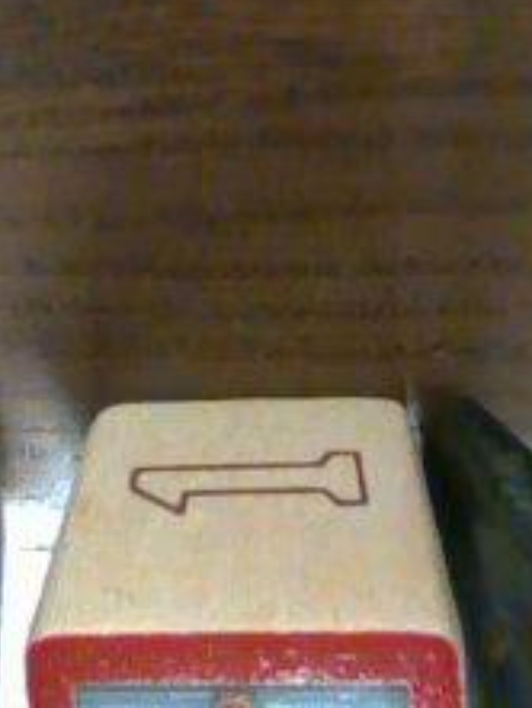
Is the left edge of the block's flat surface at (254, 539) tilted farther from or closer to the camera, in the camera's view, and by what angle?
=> 4 degrees farther
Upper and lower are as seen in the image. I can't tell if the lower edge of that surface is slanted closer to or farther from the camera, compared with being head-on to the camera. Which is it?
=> Closer
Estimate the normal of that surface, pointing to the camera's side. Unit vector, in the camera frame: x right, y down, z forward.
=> [-0.04, -0.83, -0.55]
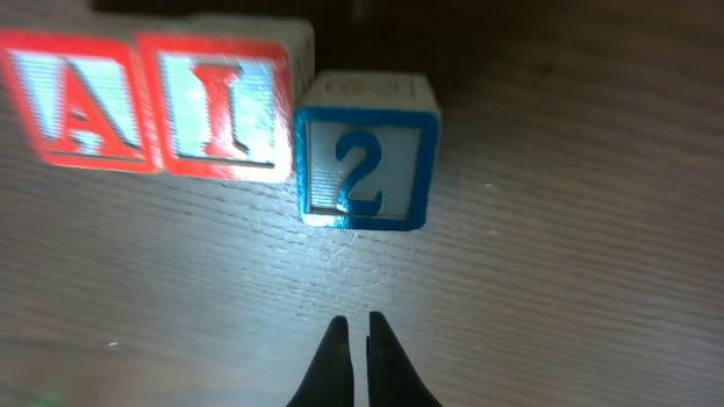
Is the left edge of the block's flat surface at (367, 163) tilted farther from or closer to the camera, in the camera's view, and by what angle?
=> 2 degrees farther
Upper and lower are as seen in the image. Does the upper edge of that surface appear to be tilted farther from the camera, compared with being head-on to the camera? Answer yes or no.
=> No
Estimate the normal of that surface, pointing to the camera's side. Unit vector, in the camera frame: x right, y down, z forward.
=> [-0.05, 0.52, -0.85]
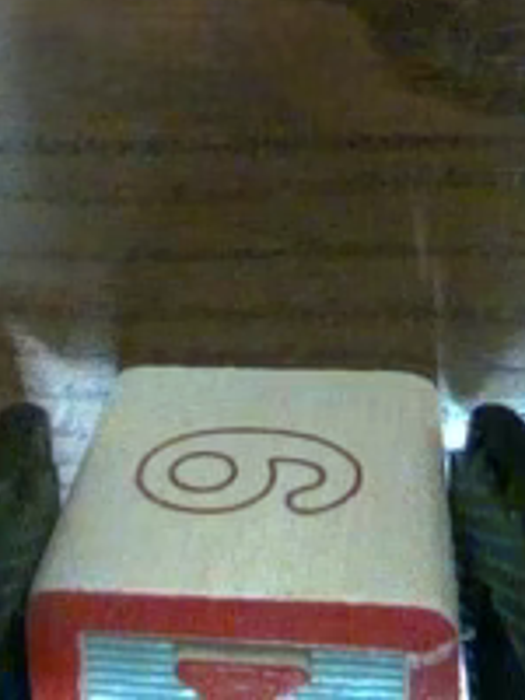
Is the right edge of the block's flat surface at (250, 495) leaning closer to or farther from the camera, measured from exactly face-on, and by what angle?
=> 5 degrees closer
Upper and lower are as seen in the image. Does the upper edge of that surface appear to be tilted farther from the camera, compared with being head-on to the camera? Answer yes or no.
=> Yes
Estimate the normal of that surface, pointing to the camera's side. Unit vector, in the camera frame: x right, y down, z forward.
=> [-0.05, -0.88, -0.47]
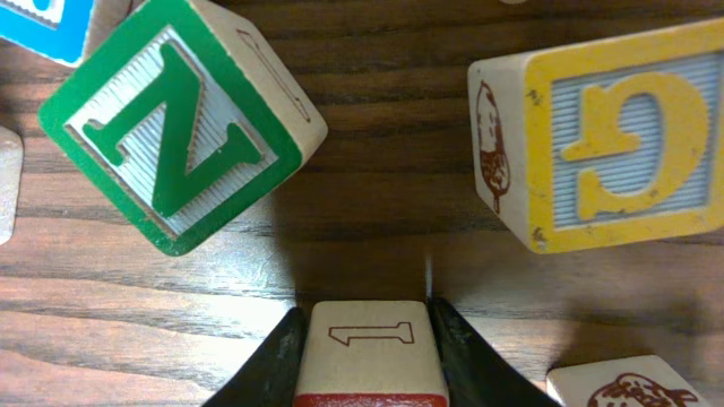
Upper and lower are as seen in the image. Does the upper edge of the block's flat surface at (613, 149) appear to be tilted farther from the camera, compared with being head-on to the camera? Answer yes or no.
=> No
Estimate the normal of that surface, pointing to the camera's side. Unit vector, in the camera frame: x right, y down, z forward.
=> [-0.02, 0.30, -0.95]
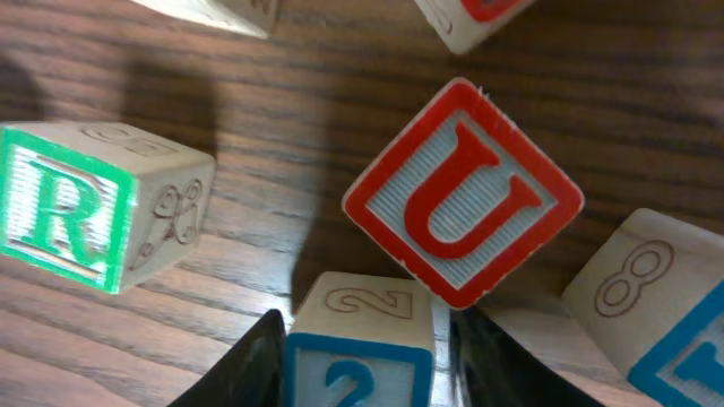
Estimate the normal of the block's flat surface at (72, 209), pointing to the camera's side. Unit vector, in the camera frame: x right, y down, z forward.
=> [-0.09, 0.21, -0.97]
